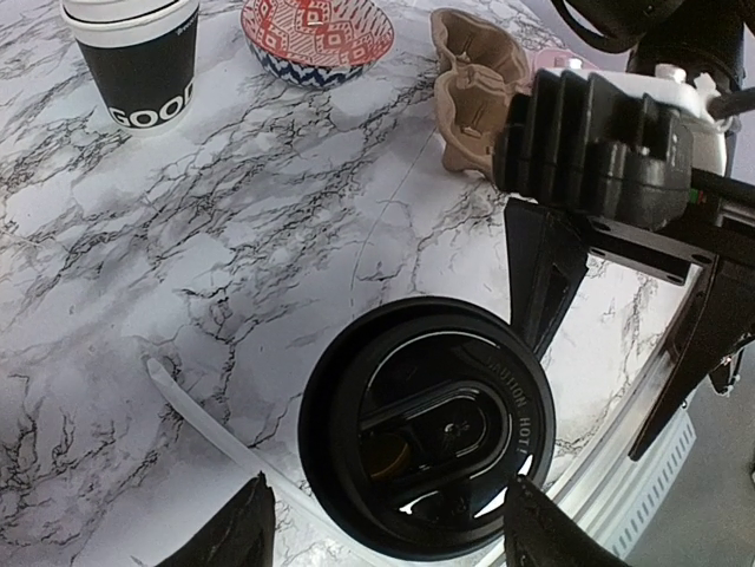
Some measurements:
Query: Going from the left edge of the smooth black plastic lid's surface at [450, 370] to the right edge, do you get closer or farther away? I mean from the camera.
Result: farther away
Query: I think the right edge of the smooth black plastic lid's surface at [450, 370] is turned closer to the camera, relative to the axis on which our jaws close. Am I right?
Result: no
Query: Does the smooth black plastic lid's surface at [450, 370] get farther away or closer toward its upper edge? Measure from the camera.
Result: farther away
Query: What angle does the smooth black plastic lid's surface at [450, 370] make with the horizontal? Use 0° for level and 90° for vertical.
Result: 6 deg
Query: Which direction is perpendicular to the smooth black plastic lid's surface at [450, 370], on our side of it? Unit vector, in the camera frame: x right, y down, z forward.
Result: (0.19, -0.36, -0.92)
